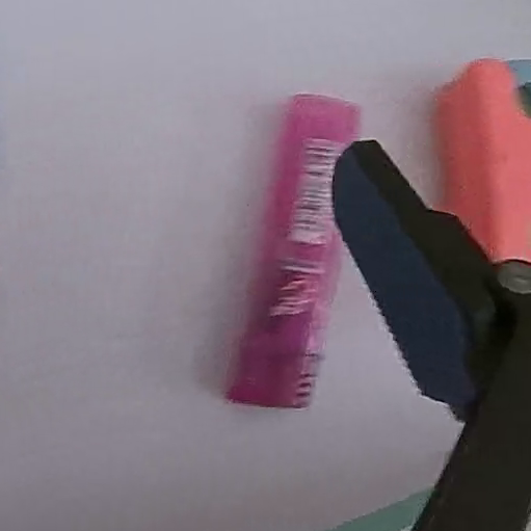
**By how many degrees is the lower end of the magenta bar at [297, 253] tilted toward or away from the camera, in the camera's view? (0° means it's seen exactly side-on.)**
5 degrees toward

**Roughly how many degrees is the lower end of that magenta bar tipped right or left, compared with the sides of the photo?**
8 degrees left

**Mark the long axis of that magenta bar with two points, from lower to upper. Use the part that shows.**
[271, 409] and [313, 95]

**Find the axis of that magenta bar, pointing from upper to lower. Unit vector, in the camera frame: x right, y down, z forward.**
x=-0.12, y=0.99, z=-0.06

